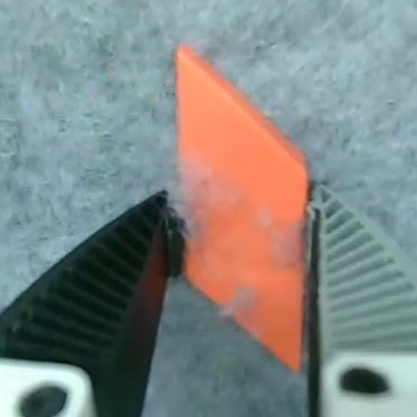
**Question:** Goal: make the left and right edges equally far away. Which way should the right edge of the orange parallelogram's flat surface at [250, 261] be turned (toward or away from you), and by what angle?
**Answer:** Turn it away from me by 3 degrees.

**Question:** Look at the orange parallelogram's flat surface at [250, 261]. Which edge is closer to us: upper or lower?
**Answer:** The upper edge.

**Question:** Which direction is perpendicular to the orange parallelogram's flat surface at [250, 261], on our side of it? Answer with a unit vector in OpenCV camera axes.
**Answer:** [-0.10, 0.51, -0.85]

